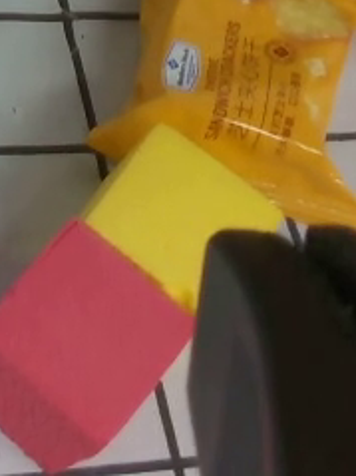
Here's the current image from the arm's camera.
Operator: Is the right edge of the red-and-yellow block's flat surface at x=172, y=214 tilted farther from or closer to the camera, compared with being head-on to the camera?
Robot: Farther
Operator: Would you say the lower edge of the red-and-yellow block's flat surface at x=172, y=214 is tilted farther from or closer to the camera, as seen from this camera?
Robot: Closer
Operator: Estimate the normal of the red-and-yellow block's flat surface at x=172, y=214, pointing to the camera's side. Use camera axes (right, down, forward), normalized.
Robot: (0.38, -0.31, -0.87)
